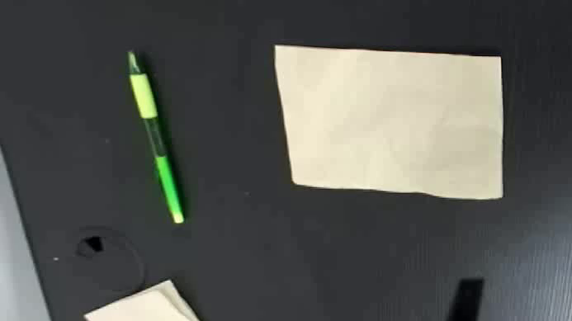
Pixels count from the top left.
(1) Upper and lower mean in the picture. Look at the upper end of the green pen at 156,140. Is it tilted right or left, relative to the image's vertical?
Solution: left
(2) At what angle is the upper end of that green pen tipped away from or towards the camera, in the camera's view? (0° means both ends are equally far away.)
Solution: 16 degrees towards
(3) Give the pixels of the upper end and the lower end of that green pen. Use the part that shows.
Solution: 131,51 and 179,223
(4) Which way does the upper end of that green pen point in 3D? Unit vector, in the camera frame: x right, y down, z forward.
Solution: (-0.14, -0.94, -0.32)
